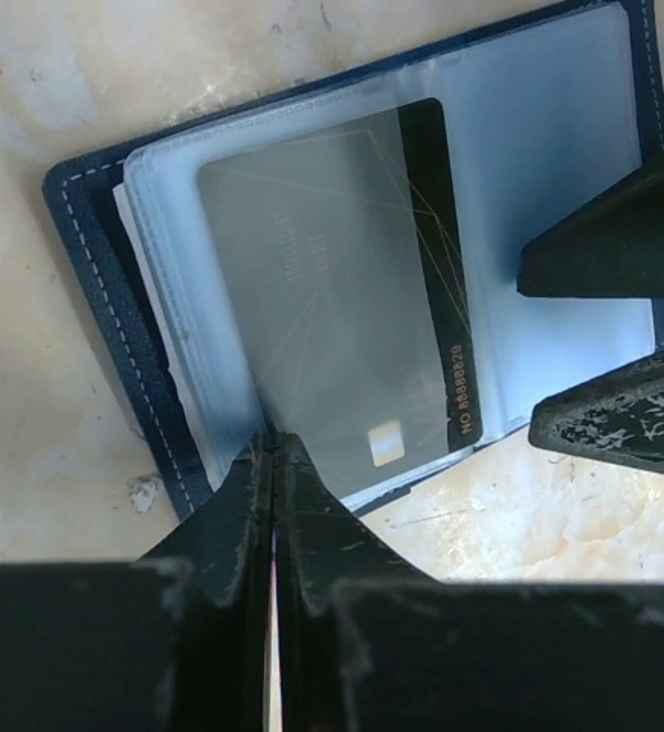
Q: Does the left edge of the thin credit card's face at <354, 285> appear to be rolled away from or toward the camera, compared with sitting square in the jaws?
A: Toward the camera
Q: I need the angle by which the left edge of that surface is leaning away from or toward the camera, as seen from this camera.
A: 30° toward the camera
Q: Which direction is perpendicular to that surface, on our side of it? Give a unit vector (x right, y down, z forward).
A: (0.46, 0.21, -0.86)
